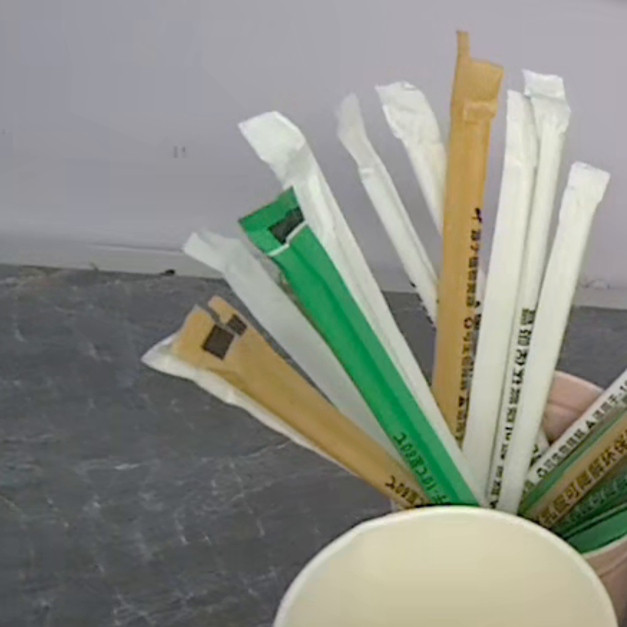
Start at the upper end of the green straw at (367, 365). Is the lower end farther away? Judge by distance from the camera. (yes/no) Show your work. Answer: Ends: lower (458, 511); upper (265, 201)
Axis, upper to lower (right, down, forward): x=0.41, y=0.73, z=0.54
Result: yes
